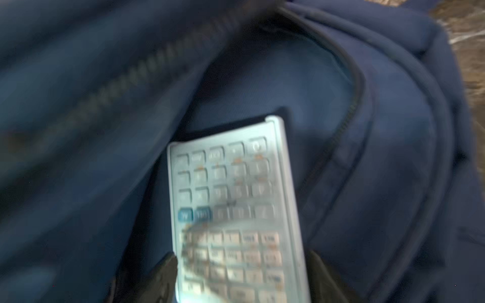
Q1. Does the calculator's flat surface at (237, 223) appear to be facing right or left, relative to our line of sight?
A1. Left

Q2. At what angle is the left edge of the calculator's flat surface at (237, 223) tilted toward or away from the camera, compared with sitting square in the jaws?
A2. Away from the camera by 20°

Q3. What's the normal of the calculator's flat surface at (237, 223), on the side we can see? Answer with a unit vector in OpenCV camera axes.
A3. (-0.32, -0.07, -0.95)

